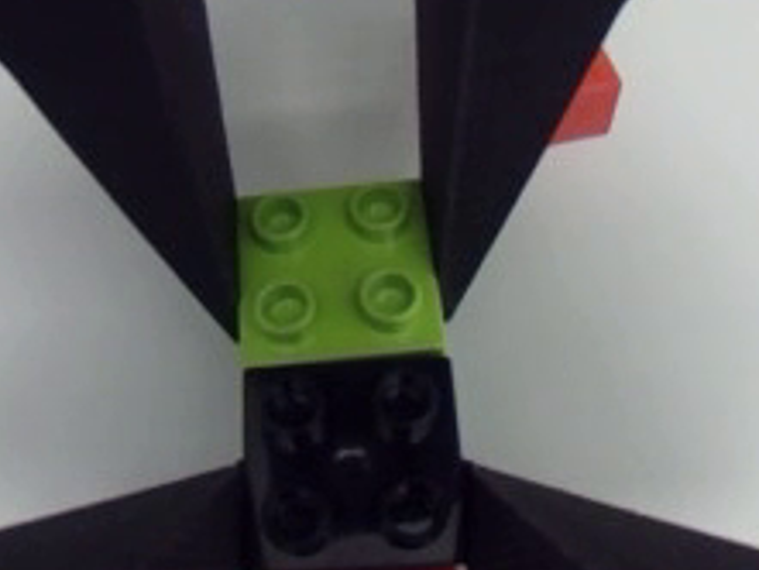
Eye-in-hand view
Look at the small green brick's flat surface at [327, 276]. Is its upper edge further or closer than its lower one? Further
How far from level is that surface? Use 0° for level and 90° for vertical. 2 deg
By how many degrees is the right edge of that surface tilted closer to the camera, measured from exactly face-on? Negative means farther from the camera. 5
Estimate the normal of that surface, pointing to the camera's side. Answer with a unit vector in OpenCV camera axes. x=-0.01, y=-0.45, z=-0.89
